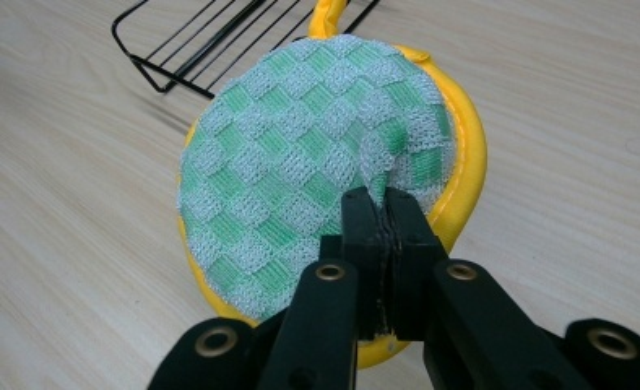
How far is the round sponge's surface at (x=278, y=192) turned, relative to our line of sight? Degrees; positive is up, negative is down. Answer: 11
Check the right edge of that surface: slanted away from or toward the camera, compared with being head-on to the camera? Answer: Toward.
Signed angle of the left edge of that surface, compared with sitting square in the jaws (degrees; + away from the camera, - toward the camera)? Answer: 14
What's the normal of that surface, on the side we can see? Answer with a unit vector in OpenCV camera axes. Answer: [-0.29, -0.17, -0.94]
